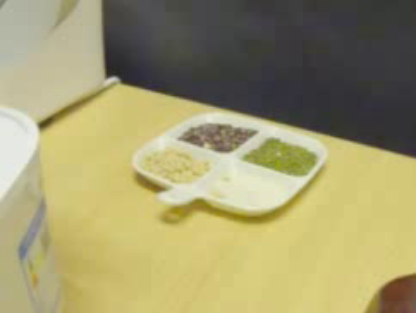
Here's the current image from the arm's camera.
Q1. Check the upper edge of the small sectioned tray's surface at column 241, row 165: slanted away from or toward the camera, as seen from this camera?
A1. away

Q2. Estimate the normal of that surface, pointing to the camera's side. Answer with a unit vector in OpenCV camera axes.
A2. x=0.04, y=-0.87, z=-0.49

